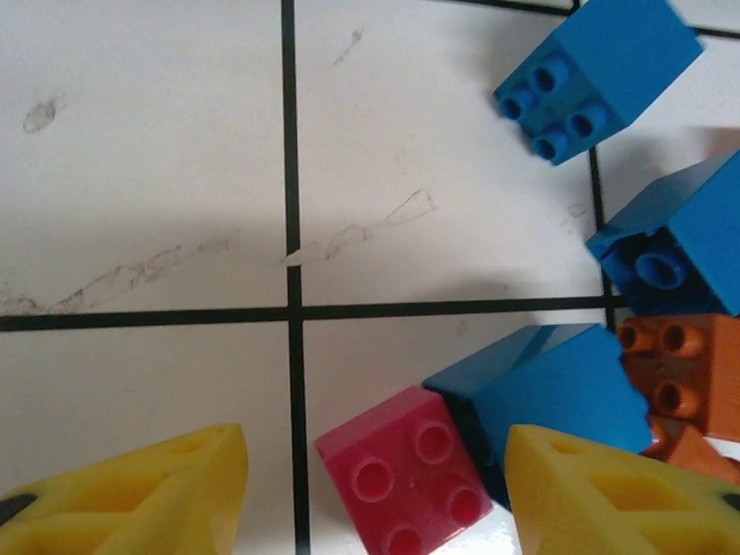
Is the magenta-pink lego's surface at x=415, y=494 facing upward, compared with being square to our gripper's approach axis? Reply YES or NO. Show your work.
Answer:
Normal (right, down, forward): x=0.22, y=-0.16, z=-0.96
Fingers: x=0.00, y=-0.44, z=0.90
Result: YES
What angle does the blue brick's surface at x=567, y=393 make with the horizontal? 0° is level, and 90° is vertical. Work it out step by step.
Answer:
Normal (right, down, forward): x=0.22, y=-0.13, z=-0.97
Up: x=0.24, y=-0.12, z=-0.96
Result: 1°
